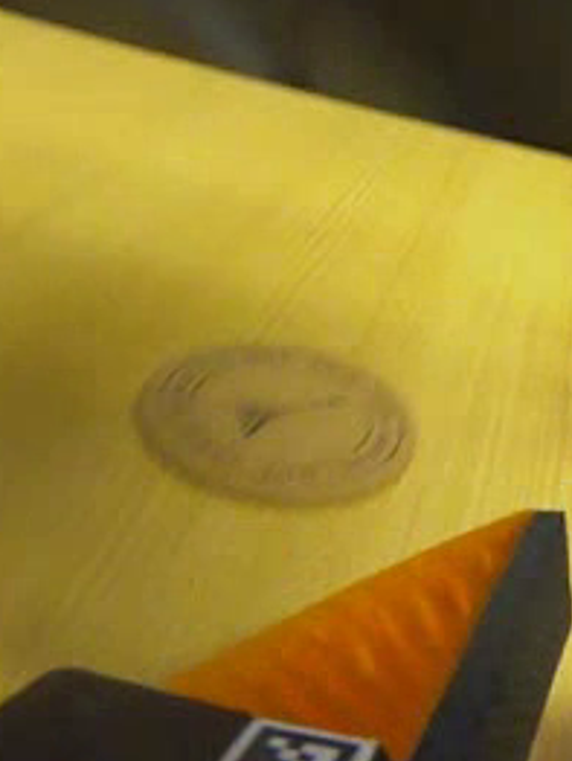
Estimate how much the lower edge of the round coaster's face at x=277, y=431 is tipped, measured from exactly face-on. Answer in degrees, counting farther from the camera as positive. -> -49
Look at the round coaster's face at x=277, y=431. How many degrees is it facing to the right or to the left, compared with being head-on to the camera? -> Right by 8°
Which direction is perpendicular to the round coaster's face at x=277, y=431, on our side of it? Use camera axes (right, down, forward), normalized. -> x=0.10, y=-0.79, z=-0.60
